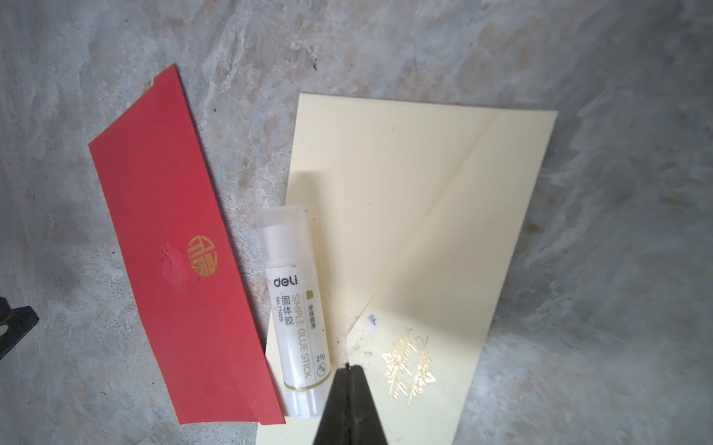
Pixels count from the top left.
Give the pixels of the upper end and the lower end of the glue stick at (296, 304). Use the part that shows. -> (280, 206) and (314, 417)
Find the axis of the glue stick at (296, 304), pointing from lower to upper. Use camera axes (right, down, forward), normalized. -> [-0.14, -0.99, -0.07]
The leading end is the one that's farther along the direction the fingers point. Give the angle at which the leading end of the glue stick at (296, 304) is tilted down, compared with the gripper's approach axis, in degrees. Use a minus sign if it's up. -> -70
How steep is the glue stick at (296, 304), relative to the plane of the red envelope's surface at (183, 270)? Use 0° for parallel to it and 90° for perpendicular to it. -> 2°
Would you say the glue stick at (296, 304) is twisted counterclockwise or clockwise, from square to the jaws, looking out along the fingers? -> counterclockwise
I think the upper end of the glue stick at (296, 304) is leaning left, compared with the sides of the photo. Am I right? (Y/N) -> Y
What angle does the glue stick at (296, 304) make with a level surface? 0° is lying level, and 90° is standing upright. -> 1°
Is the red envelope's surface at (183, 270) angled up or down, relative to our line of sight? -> down
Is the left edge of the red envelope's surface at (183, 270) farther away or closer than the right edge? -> farther away
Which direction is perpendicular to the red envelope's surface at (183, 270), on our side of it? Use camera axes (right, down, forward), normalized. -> [-0.31, 0.08, -0.95]
